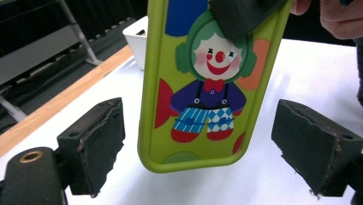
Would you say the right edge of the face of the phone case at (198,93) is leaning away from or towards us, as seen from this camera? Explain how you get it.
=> Normal (right, down, forward): [0.32, 0.36, -0.88]
Result: Away from us.
